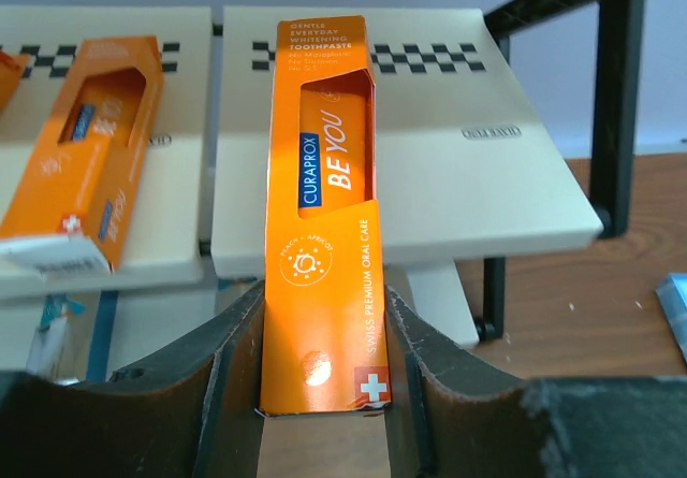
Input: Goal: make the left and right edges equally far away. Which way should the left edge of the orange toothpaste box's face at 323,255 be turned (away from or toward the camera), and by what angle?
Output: Turn it toward the camera by 4 degrees
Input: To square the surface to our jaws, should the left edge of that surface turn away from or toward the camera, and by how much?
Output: Turn it toward the camera by 1 degree
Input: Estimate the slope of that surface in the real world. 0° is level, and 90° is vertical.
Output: 8 degrees
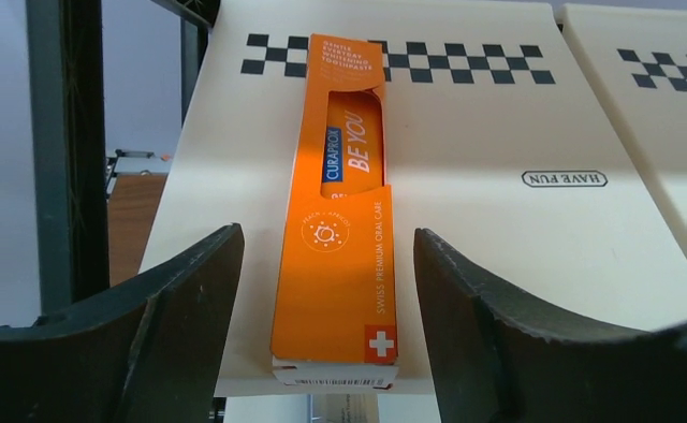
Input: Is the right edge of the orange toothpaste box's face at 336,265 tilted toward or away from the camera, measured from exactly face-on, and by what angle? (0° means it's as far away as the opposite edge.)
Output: Away by 3 degrees
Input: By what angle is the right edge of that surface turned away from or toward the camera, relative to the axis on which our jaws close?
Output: Away by 3 degrees
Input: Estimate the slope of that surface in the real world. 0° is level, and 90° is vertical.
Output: 3 degrees
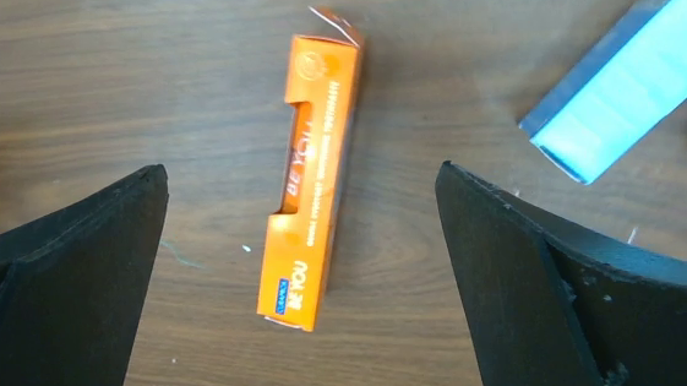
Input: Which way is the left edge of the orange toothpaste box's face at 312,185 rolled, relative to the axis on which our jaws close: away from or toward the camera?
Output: Away
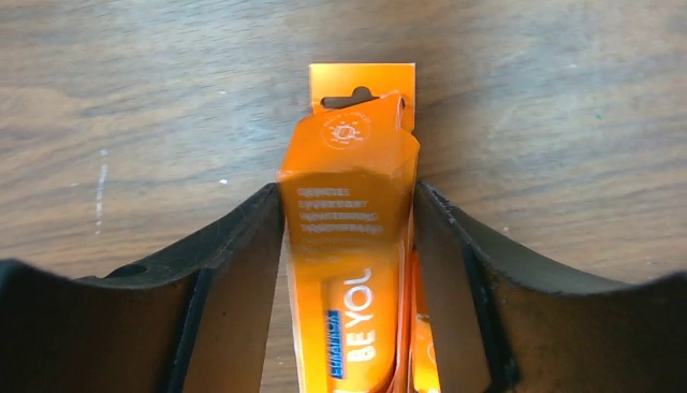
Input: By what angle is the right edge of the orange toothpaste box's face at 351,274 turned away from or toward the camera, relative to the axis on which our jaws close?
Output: Toward by 6 degrees
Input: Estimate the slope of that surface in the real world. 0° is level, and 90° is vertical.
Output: 5 degrees
